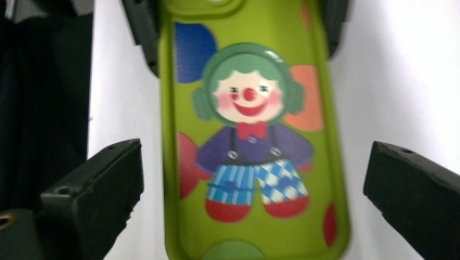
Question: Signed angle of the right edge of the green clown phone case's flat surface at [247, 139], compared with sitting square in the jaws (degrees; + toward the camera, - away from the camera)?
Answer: 0

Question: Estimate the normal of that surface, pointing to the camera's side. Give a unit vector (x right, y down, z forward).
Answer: [0.01, -0.17, -0.98]

